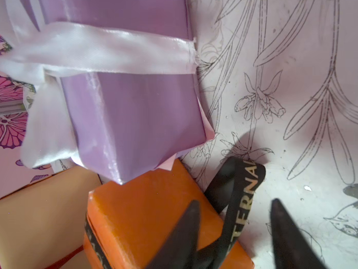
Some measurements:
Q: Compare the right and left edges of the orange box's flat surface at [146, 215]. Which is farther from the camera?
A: Right
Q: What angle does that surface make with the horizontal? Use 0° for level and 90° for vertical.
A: 89°
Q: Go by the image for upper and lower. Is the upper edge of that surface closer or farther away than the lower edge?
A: Farther away
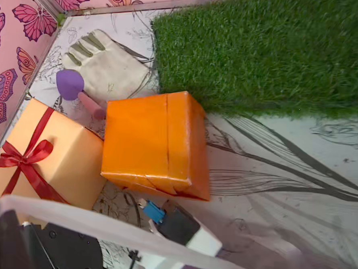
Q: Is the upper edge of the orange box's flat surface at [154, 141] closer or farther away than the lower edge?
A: Farther away
